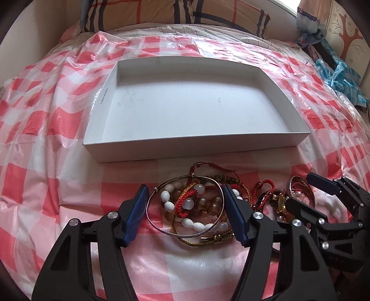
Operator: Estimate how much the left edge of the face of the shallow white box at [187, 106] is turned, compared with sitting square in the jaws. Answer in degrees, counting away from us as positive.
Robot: -5
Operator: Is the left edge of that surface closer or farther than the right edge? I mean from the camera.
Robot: closer
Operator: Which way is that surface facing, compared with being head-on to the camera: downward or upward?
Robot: upward
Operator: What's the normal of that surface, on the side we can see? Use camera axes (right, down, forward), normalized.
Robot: x=0.11, y=-0.50, z=-0.86
